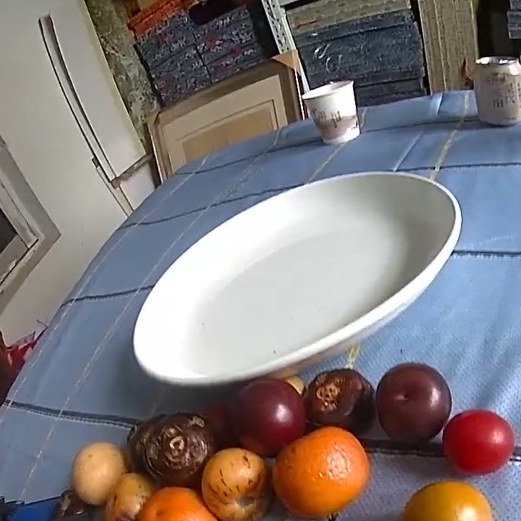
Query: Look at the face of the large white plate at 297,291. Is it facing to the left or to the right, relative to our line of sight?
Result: to the left
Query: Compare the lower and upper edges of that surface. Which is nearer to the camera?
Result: the lower edge
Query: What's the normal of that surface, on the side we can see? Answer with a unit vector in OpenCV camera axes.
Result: (-0.42, -0.80, -0.42)
